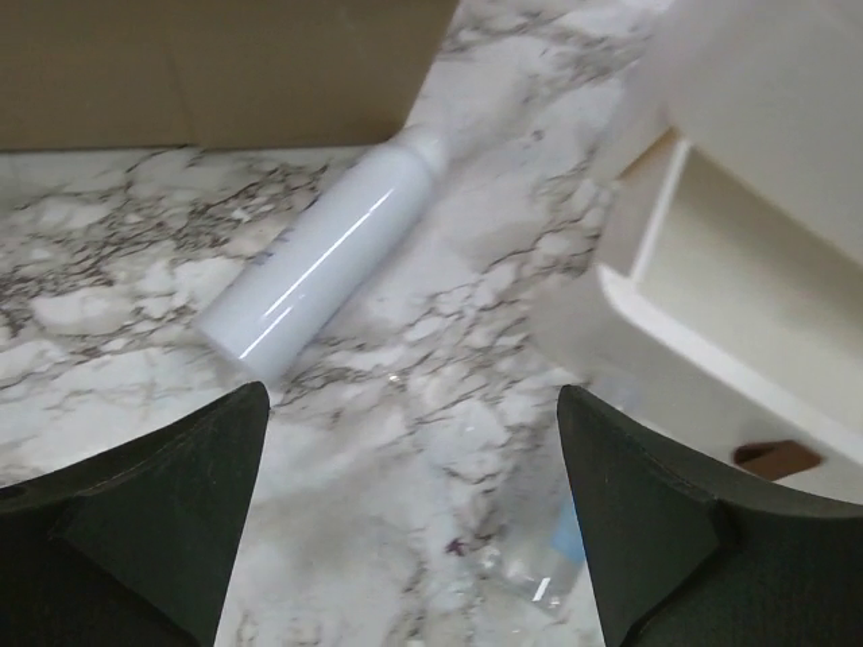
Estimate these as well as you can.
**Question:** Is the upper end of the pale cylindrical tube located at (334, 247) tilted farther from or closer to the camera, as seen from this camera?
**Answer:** farther from the camera

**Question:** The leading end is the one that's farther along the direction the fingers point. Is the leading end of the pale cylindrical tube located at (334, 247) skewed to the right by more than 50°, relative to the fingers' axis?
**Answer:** no

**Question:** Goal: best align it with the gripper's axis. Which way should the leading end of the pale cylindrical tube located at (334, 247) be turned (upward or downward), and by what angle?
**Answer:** turn it 14° downward

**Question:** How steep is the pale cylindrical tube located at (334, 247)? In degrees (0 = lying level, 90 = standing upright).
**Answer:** 0°

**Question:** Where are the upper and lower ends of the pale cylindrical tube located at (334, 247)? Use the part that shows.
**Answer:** (439, 135) and (229, 360)

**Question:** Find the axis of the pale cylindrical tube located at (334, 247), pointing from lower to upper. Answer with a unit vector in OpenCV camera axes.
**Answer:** (0.57, -0.74, 0.36)

